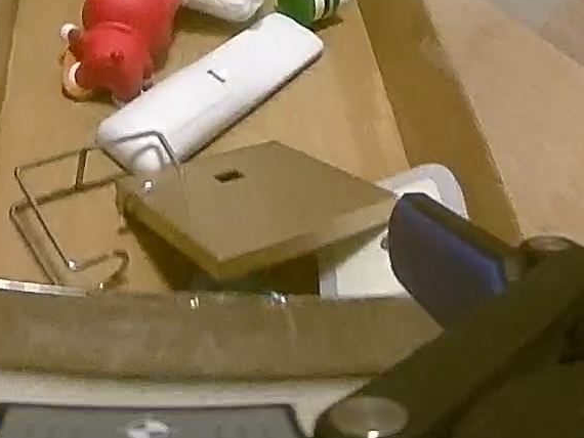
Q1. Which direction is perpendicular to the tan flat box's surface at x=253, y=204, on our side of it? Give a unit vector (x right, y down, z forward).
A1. [0.03, -0.90, -0.44]

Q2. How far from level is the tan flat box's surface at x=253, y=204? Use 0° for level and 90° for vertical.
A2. 31°

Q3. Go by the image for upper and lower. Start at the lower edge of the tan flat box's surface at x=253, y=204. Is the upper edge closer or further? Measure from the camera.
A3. further

